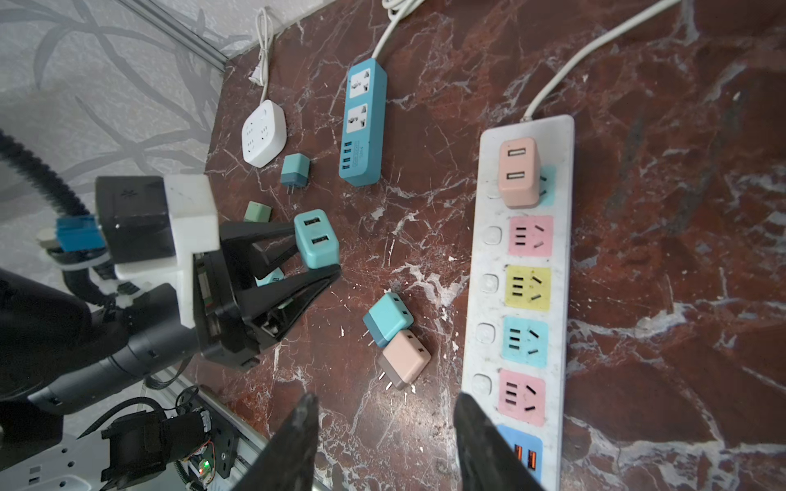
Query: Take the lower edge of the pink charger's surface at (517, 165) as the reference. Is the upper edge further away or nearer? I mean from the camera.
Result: further away
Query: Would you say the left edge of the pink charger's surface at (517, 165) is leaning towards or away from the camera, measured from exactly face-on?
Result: away
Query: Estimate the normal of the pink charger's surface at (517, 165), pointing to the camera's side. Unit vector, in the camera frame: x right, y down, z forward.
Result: [-0.51, -0.19, -0.84]
